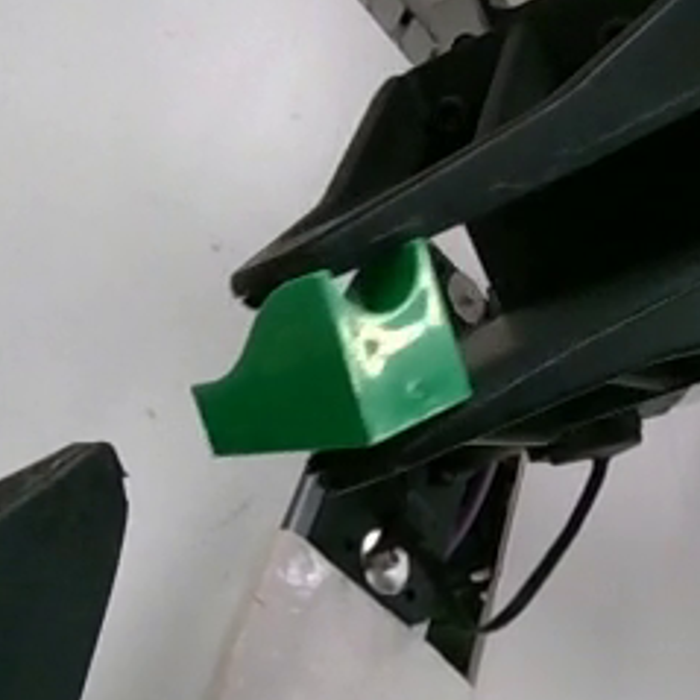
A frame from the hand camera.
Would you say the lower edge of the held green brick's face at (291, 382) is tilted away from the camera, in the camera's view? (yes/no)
yes
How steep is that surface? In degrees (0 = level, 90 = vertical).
79 degrees
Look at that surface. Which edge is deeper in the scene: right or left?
left
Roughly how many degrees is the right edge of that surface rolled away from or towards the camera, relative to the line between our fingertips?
towards by 39 degrees
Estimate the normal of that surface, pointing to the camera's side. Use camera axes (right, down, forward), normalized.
[-0.71, 0.29, -0.64]
